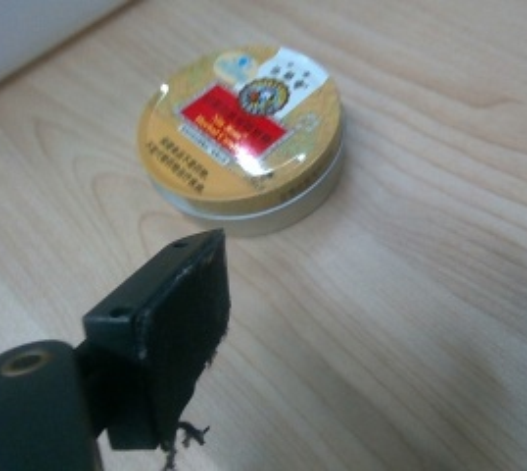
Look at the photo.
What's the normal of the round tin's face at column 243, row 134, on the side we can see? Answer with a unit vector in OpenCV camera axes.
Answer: [-0.23, -0.47, -0.85]
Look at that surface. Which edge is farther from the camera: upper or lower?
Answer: The upper edge
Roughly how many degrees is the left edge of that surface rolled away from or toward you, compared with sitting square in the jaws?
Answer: 4° away from me
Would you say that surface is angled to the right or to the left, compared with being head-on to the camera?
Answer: To the left
